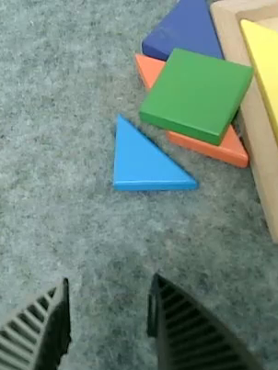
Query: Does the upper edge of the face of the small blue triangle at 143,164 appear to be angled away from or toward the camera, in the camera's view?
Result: away
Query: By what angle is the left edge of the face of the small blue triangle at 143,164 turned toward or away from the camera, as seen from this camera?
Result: away by 2 degrees
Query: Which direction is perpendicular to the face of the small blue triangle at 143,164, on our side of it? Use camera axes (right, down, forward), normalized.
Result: x=-0.04, y=-0.51, z=-0.86
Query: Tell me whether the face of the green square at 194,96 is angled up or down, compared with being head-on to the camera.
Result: up
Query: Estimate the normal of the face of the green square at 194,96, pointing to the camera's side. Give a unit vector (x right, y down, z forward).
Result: x=-0.07, y=-0.42, z=-0.91
